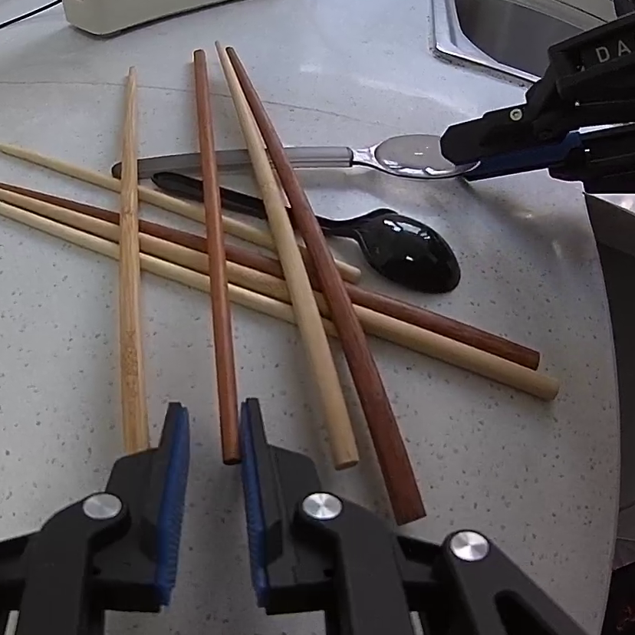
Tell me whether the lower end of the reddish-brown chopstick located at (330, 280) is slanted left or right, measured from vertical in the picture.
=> right
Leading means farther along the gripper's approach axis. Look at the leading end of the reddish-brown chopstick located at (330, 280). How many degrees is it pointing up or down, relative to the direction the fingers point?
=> up by 38 degrees
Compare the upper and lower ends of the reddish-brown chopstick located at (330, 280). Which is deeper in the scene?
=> the upper end
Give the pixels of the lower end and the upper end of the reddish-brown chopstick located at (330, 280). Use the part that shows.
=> (411, 521) and (227, 47)
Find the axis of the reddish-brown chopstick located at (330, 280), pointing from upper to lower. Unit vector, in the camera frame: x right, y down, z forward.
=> x=0.28, y=0.81, z=-0.52
